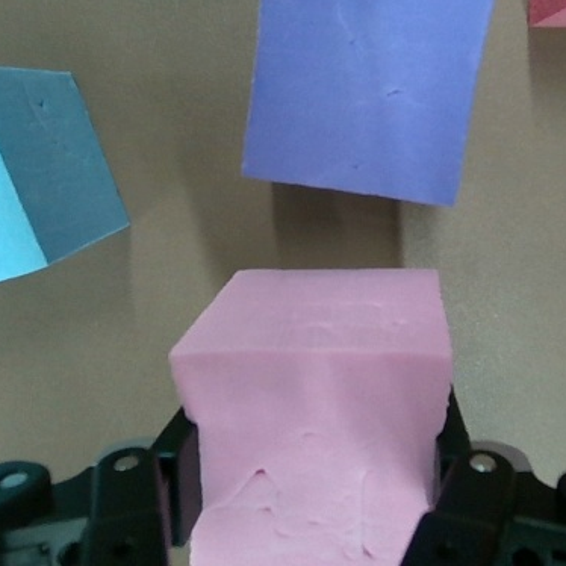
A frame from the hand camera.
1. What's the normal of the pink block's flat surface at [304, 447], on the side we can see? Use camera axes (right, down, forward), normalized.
(-0.17, 0.39, -0.90)
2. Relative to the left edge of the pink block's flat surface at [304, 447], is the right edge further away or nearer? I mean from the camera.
nearer
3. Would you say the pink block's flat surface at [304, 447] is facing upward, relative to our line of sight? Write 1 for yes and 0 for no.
0
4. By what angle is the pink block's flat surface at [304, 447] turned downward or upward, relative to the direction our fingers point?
downward by 11 deg
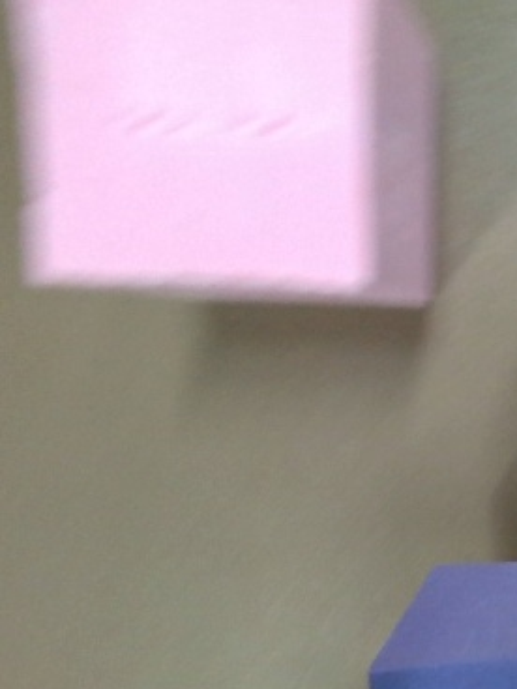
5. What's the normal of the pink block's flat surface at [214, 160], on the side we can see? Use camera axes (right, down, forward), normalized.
(-0.40, 0.01, -0.91)
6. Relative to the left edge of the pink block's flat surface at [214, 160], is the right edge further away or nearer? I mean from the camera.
nearer
